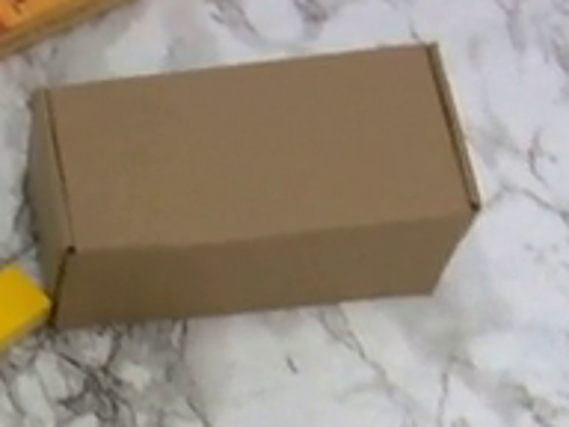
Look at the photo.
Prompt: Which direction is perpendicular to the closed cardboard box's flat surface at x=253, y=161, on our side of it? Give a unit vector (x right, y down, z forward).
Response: [0.25, -0.59, -0.77]

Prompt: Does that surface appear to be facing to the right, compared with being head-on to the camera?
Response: Yep

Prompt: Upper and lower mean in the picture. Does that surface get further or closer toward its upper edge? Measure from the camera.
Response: Further

